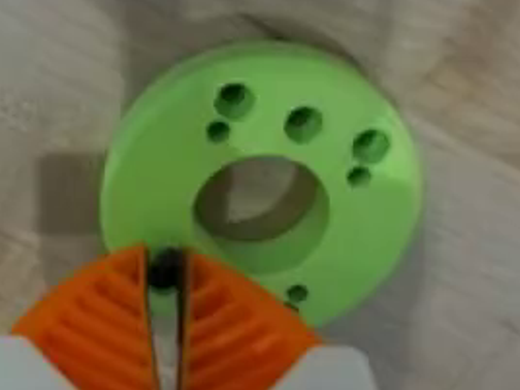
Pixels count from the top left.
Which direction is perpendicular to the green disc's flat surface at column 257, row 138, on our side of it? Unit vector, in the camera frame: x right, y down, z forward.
x=0.12, y=0.44, z=-0.89
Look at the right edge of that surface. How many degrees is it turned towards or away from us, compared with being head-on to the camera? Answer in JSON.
{"direction": "away", "degrees": 8}
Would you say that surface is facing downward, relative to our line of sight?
Yes
